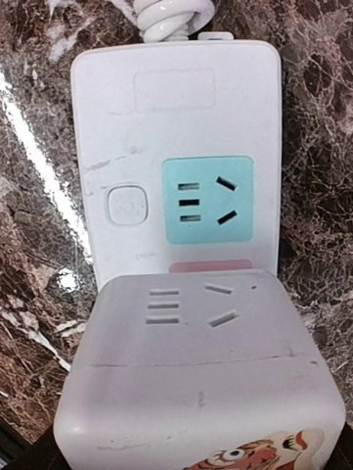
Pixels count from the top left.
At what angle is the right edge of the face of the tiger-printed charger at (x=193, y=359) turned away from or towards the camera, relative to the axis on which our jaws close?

1 degree towards the camera

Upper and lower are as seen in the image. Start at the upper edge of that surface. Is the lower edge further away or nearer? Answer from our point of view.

nearer

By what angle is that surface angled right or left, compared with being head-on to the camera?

3 degrees left

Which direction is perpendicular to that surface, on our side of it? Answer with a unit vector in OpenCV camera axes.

[-0.05, -0.92, -0.39]

